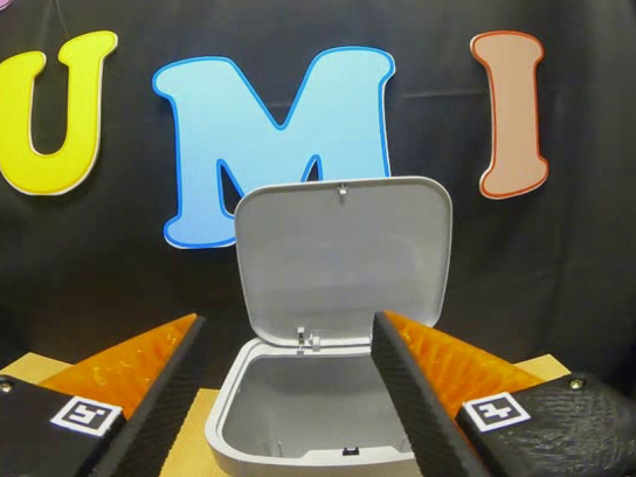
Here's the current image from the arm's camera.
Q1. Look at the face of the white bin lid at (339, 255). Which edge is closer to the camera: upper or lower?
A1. the upper edge

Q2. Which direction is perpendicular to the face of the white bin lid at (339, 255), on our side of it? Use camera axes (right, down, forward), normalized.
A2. [-0.04, 0.41, -0.91]

